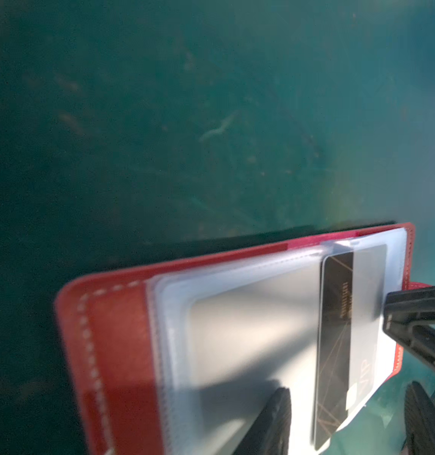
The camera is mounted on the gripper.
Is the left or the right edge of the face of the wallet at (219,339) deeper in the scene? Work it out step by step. Normal (right, down, forward): (0.36, 0.11, -0.93)
Result: The right edge
